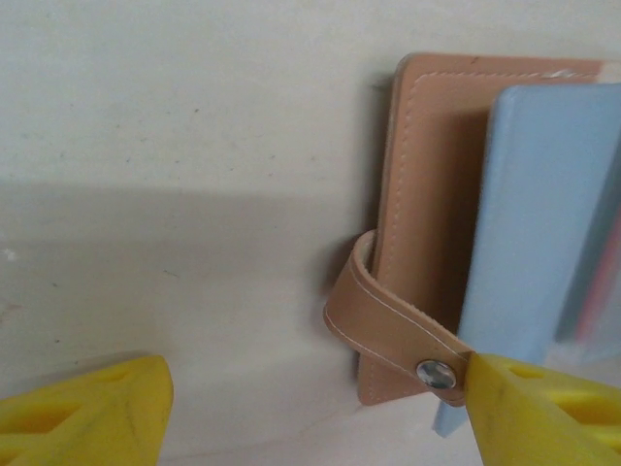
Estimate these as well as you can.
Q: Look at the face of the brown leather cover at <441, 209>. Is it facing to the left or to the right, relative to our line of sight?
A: Right.
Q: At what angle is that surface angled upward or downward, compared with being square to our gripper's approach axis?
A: Up by 2°.
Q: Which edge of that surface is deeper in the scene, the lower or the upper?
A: Lower.
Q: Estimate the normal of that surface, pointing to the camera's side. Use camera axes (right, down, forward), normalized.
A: x=0.44, y=0.35, z=-0.82
